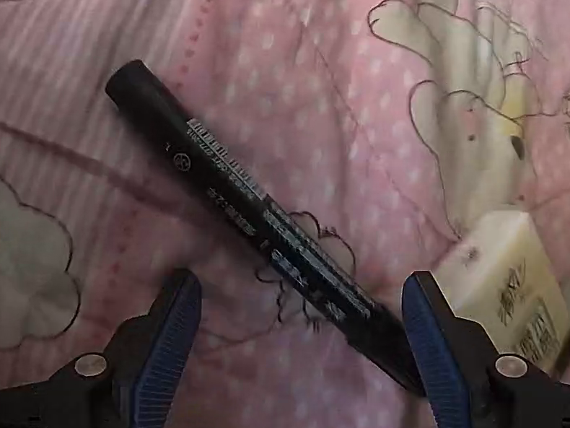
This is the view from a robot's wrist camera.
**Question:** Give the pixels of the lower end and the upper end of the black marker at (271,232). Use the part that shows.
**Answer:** (432,386) and (117,69)

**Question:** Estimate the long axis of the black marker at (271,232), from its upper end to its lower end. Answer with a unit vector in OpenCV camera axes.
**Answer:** [0.69, 0.71, 0.14]

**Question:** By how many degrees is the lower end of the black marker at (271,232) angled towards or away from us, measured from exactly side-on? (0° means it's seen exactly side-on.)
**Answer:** 11° away

